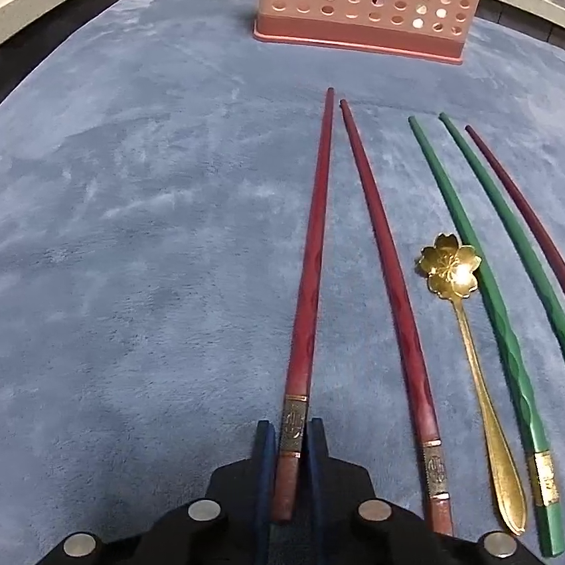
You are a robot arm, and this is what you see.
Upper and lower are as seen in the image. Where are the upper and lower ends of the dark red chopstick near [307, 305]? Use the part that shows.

[330, 87] and [281, 522]

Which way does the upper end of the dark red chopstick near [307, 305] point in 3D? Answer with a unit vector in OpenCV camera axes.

(0.13, -0.81, 0.57)

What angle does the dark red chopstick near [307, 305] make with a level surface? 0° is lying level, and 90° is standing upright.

0 degrees

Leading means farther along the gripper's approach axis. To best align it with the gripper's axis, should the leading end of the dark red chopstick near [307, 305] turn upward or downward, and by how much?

Turn it 45 degrees downward

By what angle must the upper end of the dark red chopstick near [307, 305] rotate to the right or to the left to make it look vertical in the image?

Turn it 6 degrees to the left

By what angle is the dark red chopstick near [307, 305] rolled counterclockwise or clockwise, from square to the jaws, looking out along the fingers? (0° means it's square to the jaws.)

10 degrees clockwise

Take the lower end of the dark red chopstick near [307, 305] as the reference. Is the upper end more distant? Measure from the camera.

Yes

